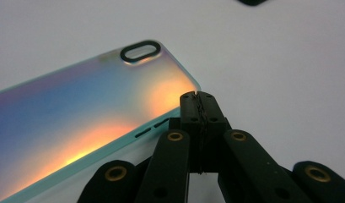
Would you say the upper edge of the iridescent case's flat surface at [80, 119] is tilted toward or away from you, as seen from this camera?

Away.

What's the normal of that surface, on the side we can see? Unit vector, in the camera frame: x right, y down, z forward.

[0.03, -0.54, -0.84]

